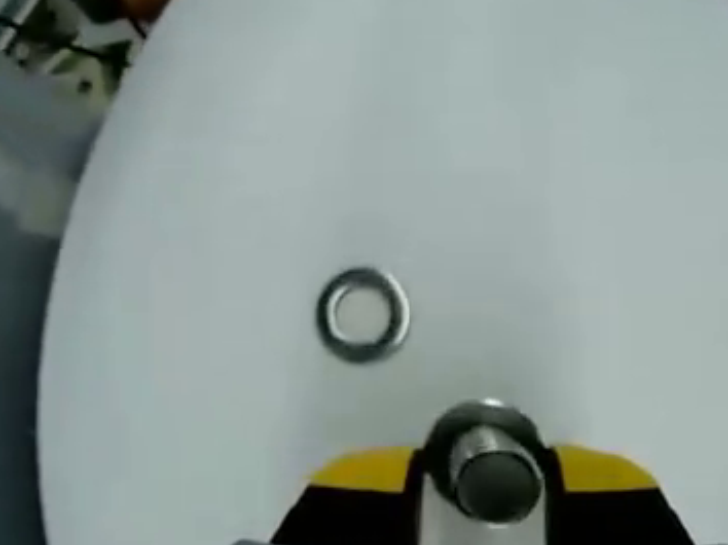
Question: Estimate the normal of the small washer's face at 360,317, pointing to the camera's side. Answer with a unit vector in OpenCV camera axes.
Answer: [-0.21, -0.29, -0.93]

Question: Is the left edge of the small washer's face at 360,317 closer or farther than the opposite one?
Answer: farther

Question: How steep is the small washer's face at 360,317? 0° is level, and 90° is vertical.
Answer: 0 degrees

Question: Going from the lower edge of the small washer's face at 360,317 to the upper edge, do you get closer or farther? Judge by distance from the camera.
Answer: farther

